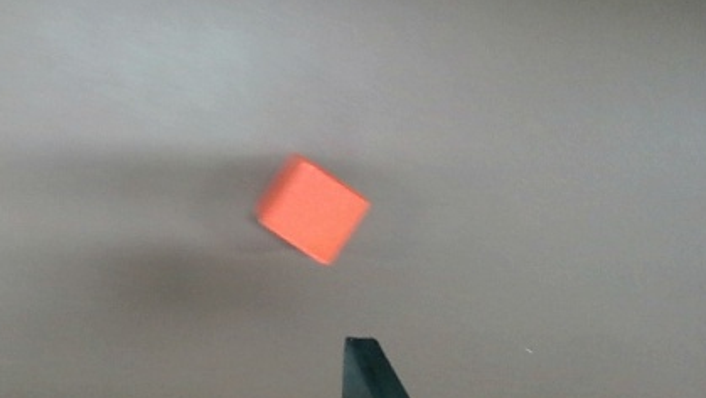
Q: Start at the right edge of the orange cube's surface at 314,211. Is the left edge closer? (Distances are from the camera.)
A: Yep.
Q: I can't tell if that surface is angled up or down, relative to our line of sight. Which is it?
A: Down.
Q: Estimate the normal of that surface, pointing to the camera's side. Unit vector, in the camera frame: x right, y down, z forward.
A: [0.27, 0.20, -0.94]
